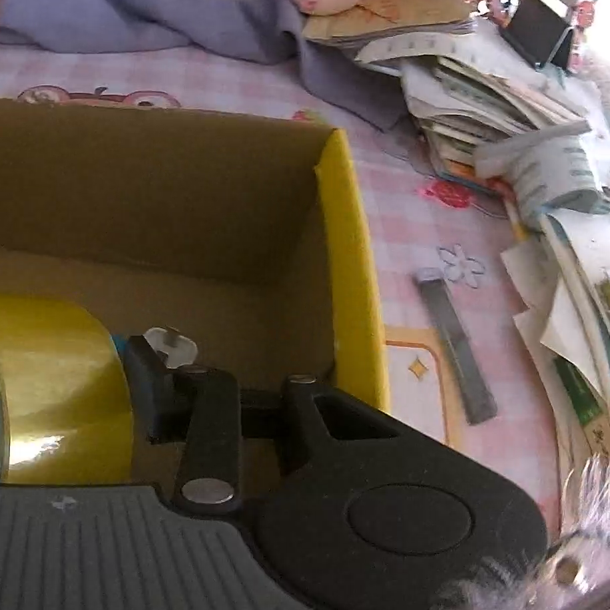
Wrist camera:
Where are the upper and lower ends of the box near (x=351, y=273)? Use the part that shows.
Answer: (x=326, y=131) and (x=361, y=416)
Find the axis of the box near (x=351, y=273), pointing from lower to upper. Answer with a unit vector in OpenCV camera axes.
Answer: x=-0.04, y=-0.82, z=0.57
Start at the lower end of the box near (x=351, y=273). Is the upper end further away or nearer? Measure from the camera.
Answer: further away
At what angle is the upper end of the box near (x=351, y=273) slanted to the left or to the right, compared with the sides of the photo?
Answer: left by 7 deg
